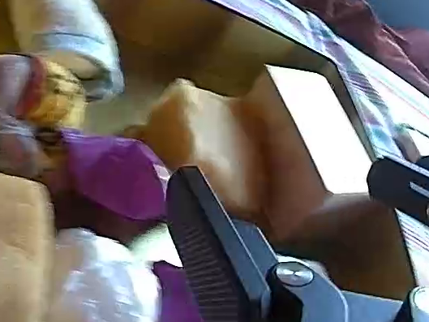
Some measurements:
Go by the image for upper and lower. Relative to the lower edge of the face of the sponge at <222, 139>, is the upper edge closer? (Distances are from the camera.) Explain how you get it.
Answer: Normal (right, down, forward): (0.66, -0.48, -0.58)
Result: Nope
